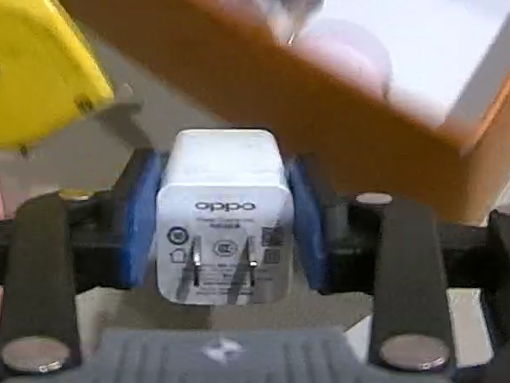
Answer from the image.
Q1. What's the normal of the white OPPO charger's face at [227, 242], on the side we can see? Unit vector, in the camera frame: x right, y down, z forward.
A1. [0.03, 0.48, -0.88]

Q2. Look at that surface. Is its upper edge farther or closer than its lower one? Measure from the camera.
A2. Closer.

